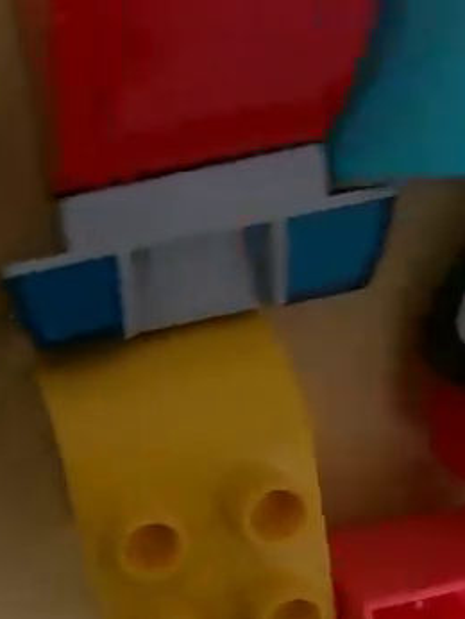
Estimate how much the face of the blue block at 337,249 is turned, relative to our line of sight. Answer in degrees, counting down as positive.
14
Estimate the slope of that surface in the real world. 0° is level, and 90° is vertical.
8°
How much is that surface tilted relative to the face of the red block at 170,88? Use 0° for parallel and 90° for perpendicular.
11°
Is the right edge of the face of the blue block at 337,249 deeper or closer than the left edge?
deeper
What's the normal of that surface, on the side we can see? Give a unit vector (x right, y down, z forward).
(0.42, 0.26, -0.87)
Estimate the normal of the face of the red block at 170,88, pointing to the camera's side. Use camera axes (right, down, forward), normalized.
(0.31, 0.42, -0.86)
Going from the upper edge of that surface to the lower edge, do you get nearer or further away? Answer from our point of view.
further away
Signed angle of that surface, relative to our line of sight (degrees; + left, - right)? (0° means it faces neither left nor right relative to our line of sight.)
-14
